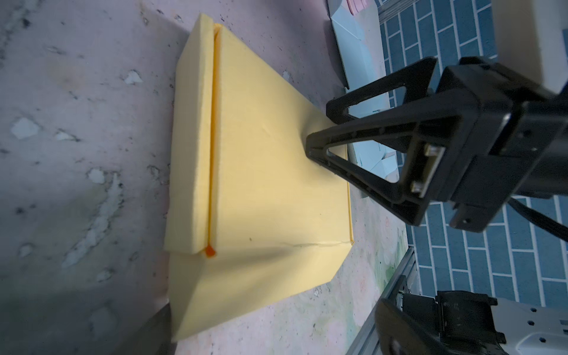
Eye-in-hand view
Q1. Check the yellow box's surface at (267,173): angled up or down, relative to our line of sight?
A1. up

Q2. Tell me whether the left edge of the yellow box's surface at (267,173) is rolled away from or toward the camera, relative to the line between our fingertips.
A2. toward the camera

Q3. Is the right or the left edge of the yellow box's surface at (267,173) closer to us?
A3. the left edge

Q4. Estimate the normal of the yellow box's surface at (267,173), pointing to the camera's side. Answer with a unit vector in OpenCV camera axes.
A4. x=0.76, y=-0.22, z=-0.61

